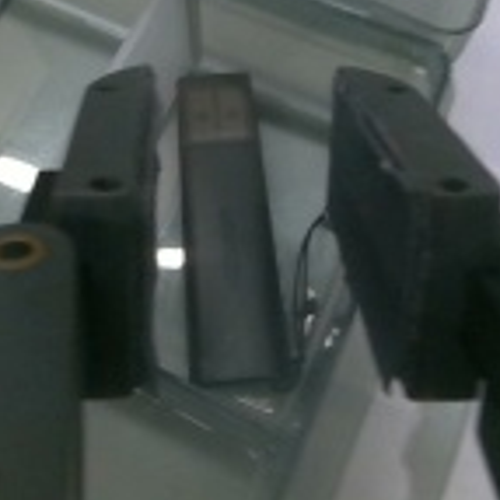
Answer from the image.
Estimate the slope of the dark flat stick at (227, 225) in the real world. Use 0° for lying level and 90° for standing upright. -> 2°
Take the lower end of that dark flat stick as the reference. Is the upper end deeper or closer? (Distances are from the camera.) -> Deeper
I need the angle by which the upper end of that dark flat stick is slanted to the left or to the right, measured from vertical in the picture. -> 5° to the left
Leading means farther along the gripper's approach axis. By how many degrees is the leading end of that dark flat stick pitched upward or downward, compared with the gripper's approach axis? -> 45° upward
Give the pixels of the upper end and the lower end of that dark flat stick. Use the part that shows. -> (214, 72) and (241, 390)
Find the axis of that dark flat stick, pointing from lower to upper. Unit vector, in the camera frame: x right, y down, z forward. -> x=-0.09, y=-0.97, z=0.24
